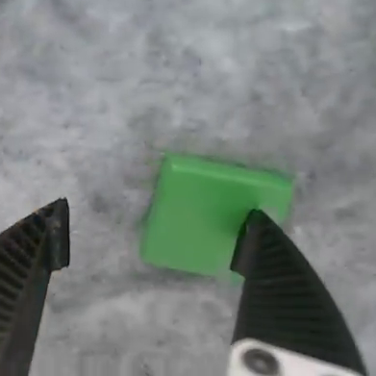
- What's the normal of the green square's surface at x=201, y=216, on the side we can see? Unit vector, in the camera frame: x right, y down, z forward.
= x=0.16, y=0.53, z=-0.83
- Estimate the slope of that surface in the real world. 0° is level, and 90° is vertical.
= 1 degree
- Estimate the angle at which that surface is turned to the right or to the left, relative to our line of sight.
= right by 13 degrees
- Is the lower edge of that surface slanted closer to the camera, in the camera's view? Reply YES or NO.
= NO
